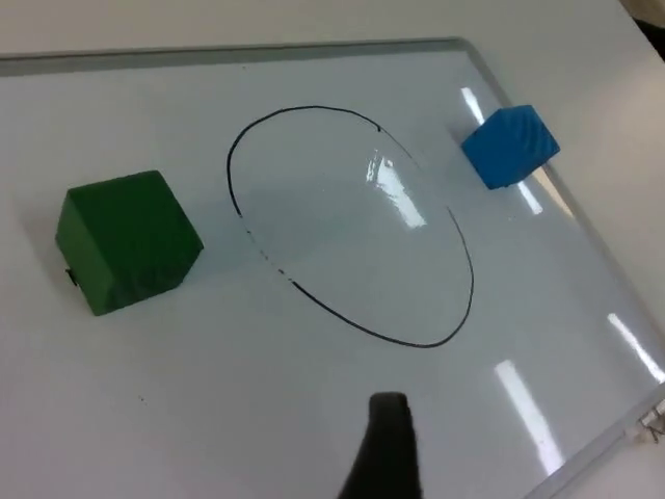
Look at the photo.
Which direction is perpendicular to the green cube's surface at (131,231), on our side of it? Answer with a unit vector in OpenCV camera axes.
(0.46, -0.45, -0.77)
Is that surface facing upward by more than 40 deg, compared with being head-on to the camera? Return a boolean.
False
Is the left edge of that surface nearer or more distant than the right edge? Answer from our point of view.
Nearer
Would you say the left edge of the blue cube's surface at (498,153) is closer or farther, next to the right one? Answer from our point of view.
Farther
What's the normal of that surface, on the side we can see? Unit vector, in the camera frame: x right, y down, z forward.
(-0.71, 0.30, -0.64)
